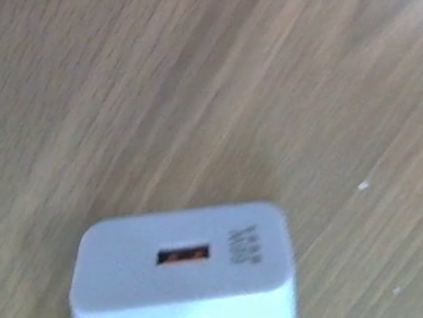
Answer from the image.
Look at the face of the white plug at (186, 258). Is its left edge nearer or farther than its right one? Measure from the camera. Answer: Farther
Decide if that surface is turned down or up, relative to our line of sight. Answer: Up
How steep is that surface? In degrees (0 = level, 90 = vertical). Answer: 87°
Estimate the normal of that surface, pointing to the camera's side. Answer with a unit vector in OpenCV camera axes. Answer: x=-0.10, y=-0.76, z=-0.64
